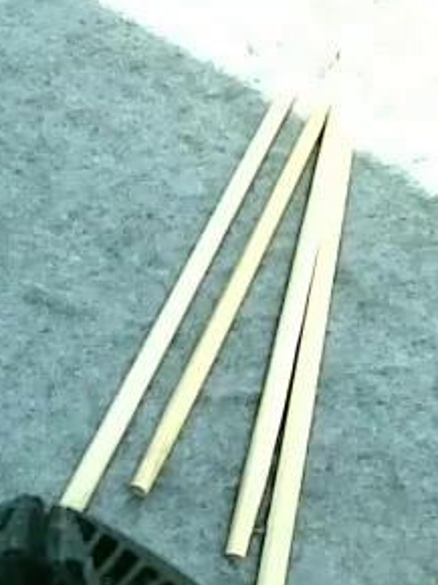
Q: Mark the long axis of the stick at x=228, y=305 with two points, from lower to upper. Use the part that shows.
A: x=138, y=494 and x=323, y=106
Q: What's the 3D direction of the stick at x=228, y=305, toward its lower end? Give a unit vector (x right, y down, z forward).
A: x=-0.33, y=0.68, z=-0.65
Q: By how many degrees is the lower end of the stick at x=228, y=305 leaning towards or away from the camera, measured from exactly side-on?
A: towards by 43°
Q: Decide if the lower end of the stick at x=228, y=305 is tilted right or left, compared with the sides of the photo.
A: left
